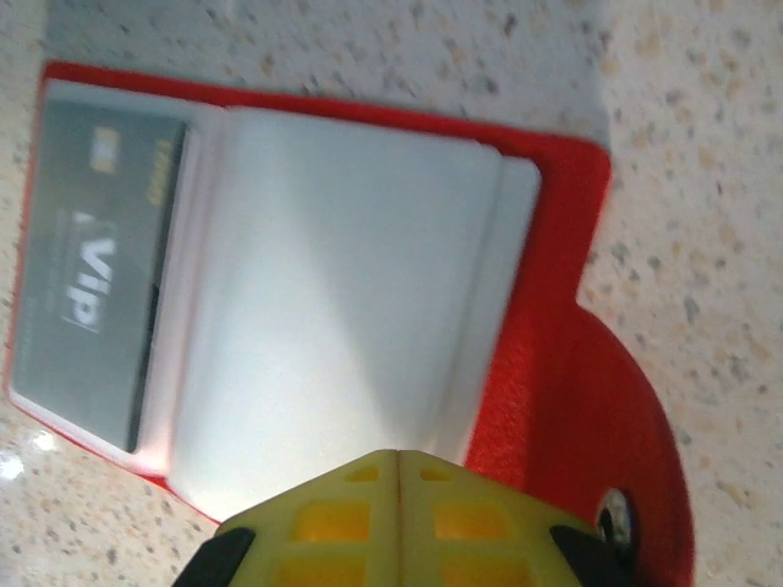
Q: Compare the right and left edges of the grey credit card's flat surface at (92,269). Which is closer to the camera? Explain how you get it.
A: Normal (right, down, forward): (-0.38, 0.03, -0.92)
Result: right
